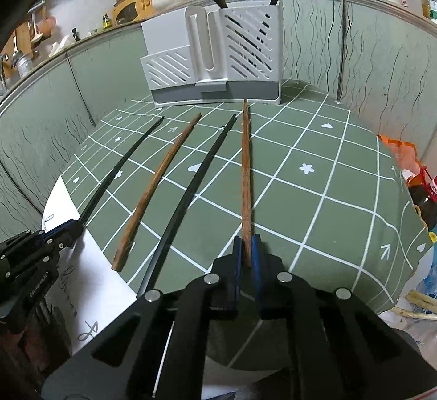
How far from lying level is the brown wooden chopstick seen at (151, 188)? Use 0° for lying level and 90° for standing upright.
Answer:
1°
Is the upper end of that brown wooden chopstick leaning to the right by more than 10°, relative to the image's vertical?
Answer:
yep
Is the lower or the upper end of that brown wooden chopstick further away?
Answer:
upper
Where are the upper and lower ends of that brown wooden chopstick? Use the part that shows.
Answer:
(199, 112) and (114, 270)
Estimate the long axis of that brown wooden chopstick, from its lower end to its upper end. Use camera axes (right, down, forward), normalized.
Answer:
(0.23, -0.79, 0.57)
